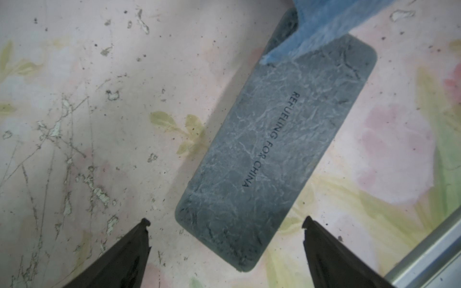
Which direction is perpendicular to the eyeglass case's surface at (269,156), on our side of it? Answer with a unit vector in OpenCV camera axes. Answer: (-0.11, 0.02, -0.99)
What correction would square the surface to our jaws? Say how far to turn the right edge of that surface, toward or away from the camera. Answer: Turn it away from the camera by 7°.
